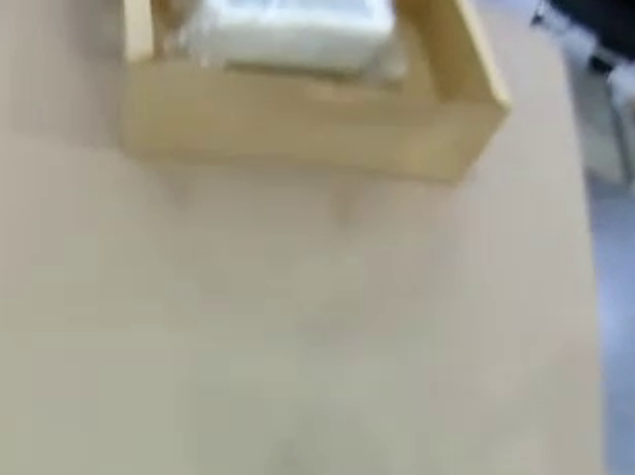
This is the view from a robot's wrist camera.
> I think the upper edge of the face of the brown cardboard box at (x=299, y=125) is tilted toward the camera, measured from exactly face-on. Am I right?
Yes.
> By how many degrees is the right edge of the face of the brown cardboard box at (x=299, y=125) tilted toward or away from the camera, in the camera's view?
7 deg away from the camera.
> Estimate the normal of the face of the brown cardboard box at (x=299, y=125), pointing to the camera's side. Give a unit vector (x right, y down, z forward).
[0.07, 0.83, -0.55]
